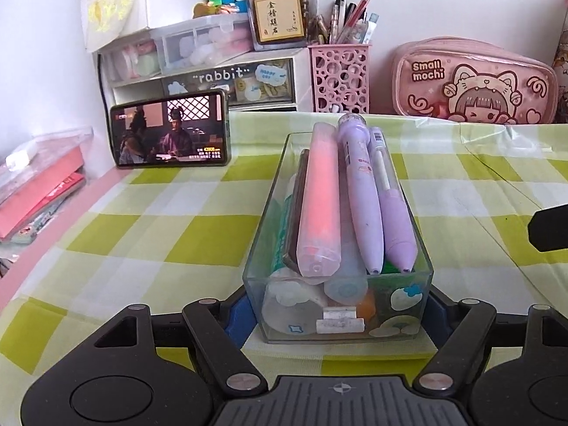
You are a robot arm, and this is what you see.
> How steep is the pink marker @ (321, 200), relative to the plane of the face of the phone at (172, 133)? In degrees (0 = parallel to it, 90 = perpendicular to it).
72°.
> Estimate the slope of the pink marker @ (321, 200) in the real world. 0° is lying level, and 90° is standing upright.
4°.
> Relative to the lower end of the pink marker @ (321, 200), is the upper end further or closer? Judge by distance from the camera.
Further.
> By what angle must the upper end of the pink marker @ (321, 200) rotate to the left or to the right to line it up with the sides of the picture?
Turn it 4° to the left.
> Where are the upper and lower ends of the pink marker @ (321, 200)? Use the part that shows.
(327, 122) and (316, 277)
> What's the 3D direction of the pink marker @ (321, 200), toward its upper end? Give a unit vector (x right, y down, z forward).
[0.13, -0.61, 0.78]
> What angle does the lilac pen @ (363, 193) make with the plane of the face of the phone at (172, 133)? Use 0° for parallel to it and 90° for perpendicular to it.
68°.
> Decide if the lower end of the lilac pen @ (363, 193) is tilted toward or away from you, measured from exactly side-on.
Toward me.
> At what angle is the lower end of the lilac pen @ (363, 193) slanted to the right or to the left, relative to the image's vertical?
8° to the right.
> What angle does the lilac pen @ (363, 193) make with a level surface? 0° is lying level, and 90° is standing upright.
7°.
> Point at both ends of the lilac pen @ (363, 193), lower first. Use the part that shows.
(374, 274) and (351, 112)
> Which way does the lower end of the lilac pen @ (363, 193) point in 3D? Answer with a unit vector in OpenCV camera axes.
[-0.10, 0.65, -0.76]
